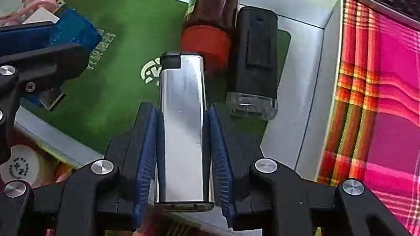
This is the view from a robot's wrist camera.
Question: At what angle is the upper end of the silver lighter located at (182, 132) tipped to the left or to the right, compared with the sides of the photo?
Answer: 0°

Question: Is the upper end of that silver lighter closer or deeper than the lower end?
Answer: Deeper

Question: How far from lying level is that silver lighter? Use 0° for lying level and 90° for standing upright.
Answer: 1°

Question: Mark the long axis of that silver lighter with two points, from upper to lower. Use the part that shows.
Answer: (182, 53) and (182, 211)

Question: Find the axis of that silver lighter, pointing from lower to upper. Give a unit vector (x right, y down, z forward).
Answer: [-0.04, -0.93, 0.38]

